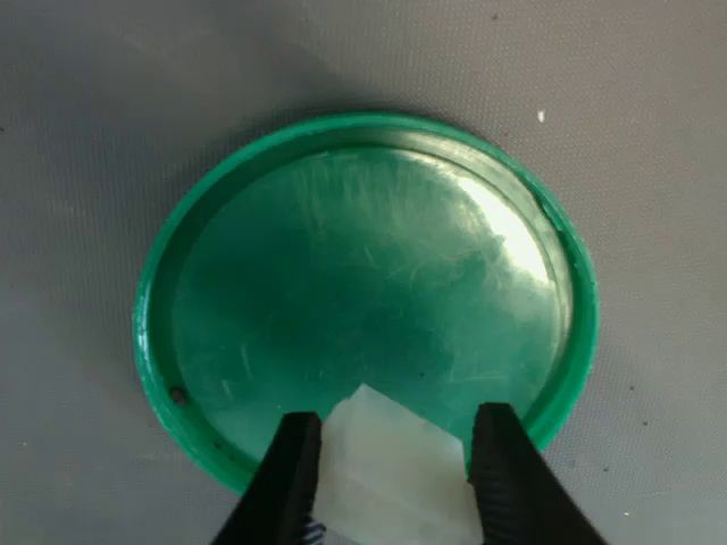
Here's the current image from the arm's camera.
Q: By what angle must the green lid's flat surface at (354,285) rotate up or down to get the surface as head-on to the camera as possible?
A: Turn it up by 24°
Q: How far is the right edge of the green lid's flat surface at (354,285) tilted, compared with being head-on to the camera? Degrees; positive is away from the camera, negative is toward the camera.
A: 3
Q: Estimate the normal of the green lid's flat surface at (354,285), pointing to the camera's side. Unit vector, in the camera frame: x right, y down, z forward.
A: (0.05, 0.38, -0.92)
